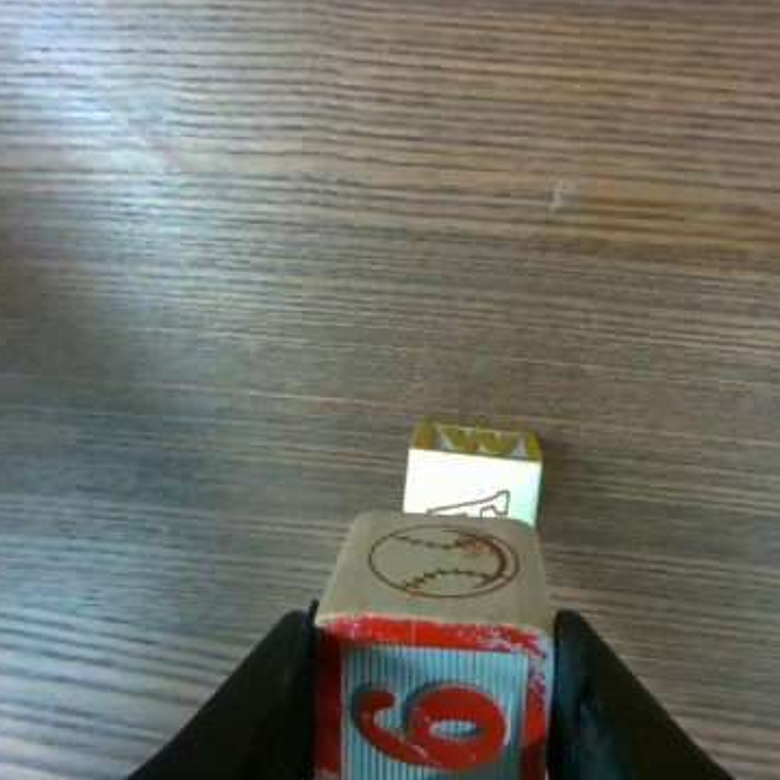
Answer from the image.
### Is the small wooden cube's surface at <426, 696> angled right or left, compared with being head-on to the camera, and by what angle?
5° left.

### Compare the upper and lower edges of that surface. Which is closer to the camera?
Upper.

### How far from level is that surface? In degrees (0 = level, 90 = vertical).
2°.

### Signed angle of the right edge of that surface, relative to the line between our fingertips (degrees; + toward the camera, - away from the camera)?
4

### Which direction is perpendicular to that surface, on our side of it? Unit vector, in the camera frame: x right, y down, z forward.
[-0.13, 0.14, -0.98]

